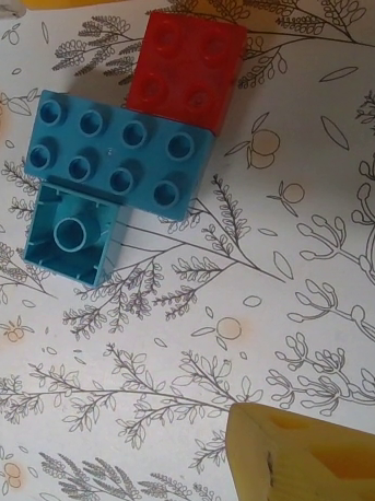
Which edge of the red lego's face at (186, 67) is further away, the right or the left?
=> Left.
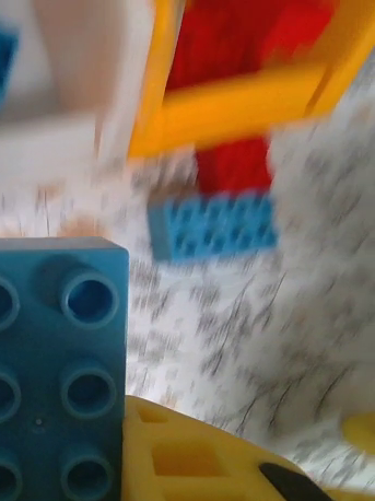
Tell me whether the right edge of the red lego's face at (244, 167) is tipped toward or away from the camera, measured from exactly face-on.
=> Away.
